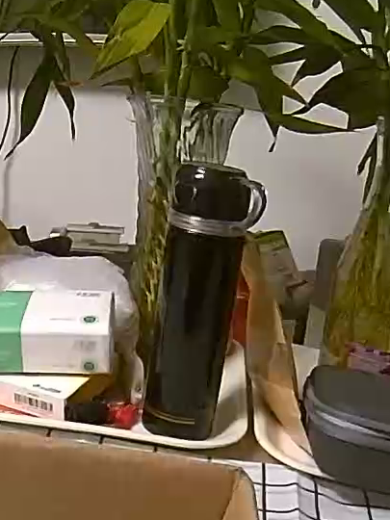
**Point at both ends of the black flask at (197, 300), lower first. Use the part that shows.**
(169, 437) and (222, 164)

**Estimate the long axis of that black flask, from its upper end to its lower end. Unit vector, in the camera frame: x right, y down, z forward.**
x=-0.19, y=0.95, z=0.24

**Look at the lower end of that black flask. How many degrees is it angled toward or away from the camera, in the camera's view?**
18 degrees away

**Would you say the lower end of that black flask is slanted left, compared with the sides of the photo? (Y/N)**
Y

